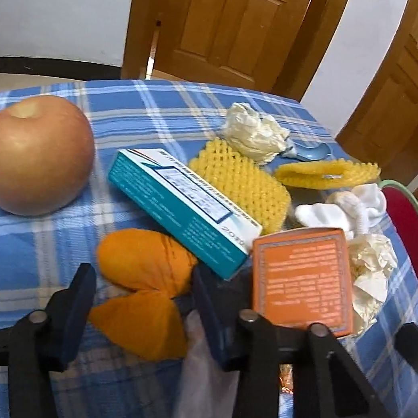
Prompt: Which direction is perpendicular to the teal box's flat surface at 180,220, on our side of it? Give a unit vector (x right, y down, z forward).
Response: (-0.31, 0.12, -0.94)

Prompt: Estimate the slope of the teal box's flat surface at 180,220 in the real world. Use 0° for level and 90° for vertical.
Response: 59°

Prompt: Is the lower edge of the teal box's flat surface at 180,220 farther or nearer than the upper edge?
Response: Farther

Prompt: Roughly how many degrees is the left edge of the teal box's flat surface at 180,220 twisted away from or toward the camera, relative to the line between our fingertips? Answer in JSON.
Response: {"direction": "away", "degrees": 33}

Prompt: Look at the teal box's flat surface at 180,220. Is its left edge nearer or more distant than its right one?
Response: More distant

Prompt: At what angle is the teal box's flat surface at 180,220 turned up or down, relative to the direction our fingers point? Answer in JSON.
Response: {"direction": "up", "degrees": 7}

